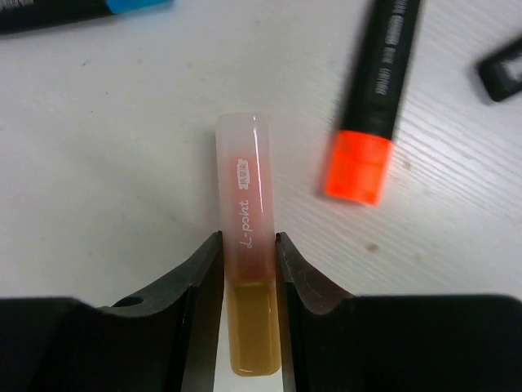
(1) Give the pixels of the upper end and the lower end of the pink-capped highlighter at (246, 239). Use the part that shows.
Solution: (239, 114) and (255, 375)
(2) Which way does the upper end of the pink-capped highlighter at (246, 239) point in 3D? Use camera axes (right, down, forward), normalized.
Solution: x=-0.06, y=-1.00, z=0.06
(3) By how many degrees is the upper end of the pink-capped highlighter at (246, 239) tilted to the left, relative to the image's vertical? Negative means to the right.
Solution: 4
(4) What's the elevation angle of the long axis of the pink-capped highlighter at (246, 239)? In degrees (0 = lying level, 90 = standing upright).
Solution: 7°
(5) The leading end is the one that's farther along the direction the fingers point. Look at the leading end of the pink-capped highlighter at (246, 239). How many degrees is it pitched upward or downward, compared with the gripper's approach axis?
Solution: 37° upward
